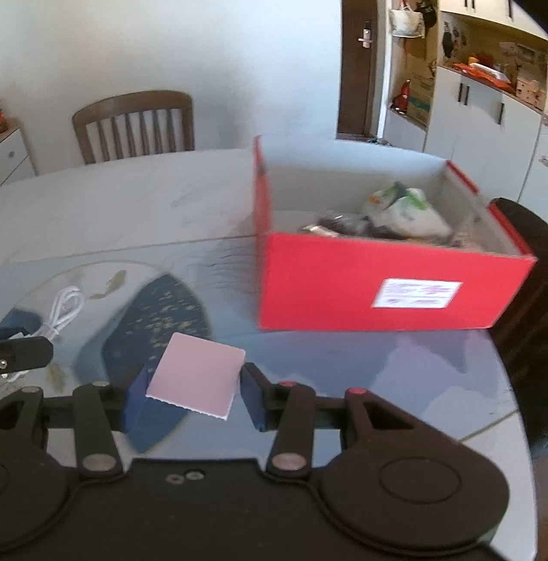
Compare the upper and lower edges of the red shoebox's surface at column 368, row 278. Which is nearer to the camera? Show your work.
Normal (right, down, forward): [0.03, 0.73, -0.68]
Result: upper
